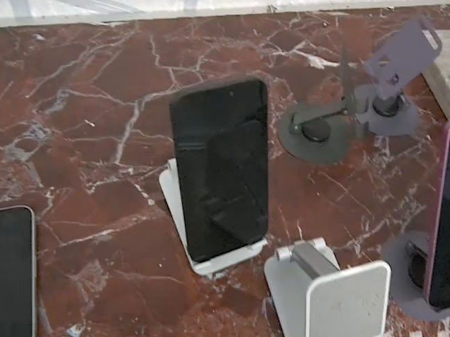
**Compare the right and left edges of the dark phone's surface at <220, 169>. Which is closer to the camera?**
Left

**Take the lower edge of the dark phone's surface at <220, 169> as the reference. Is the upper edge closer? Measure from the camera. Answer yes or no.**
Yes

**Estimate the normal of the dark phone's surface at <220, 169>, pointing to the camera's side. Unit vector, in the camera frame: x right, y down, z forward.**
[0.38, 0.51, -0.77]

